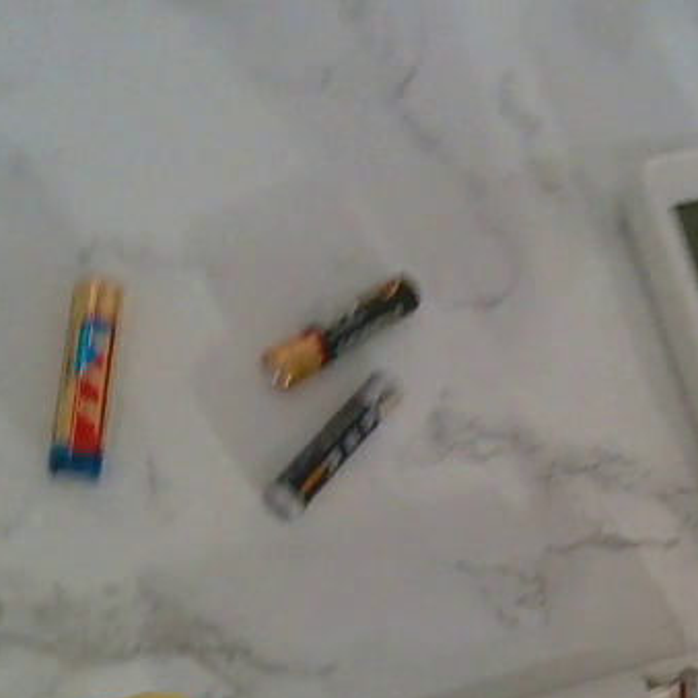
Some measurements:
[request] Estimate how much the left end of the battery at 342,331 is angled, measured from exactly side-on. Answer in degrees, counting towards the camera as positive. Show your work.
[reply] Ends: left 268,376; right 416,286
Axis, right to left (right, down, forward): (-0.76, 0.47, -0.46)
Result: 28
